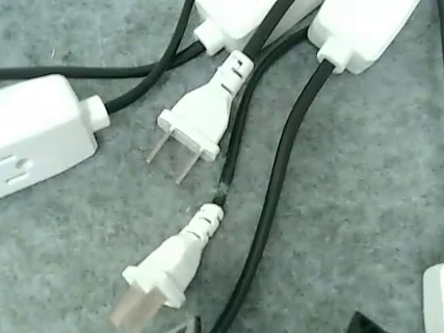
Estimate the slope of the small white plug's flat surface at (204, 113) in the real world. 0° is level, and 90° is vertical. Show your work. Normal (right, down, forward): (0.26, -0.29, -0.92)
Up: (0.03, -0.35, -0.94)
Result: 14 degrees.
